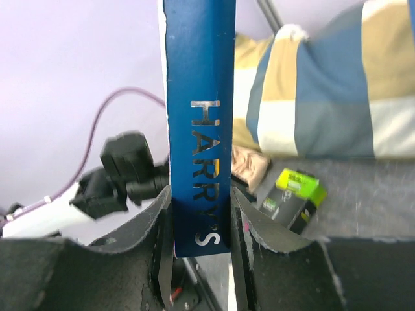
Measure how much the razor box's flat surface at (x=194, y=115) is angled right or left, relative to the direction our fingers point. 2 deg right.
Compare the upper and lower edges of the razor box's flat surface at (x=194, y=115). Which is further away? The lower edge.
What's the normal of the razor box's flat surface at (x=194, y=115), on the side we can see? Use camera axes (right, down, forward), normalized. (0.04, 0.31, -0.95)
